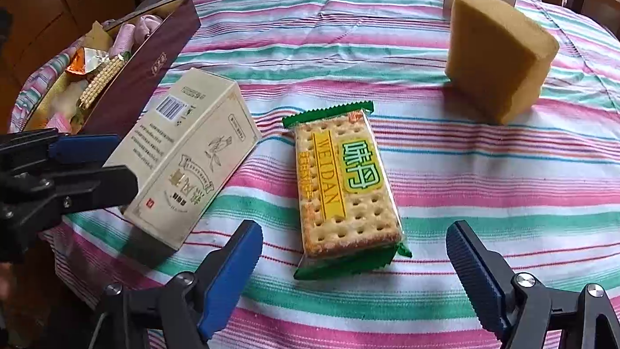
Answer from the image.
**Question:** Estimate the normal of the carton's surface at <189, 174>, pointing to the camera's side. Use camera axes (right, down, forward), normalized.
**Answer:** (0.81, 0.27, -0.52)

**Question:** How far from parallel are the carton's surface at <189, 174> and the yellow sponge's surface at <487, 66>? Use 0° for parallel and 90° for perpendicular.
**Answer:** 55 degrees

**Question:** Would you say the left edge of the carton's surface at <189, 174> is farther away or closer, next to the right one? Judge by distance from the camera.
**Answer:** closer

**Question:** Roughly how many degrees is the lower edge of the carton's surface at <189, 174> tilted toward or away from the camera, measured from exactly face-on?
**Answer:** away from the camera by 20 degrees

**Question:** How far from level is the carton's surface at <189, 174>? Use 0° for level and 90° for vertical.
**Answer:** 82 degrees

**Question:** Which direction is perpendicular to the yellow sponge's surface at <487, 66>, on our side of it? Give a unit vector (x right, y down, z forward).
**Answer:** (-0.91, 0.40, -0.10)

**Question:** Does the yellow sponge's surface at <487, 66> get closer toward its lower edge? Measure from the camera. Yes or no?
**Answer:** no

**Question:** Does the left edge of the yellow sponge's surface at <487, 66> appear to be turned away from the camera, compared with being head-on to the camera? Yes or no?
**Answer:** yes

